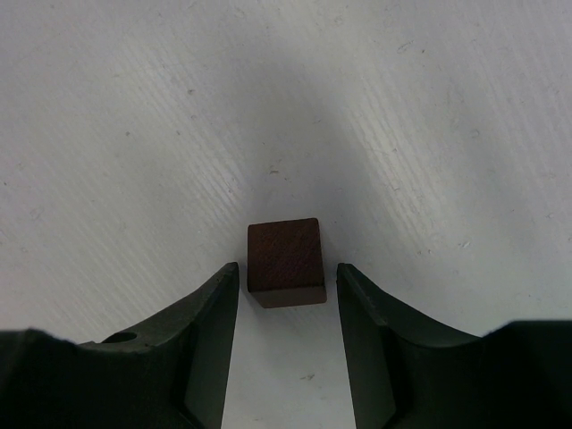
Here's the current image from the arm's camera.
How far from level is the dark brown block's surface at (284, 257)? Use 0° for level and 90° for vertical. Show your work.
Normal (right, down, forward): [-0.09, -0.40, -0.91]
Up: [-0.07, 0.29, -0.95]
Result: 41 degrees

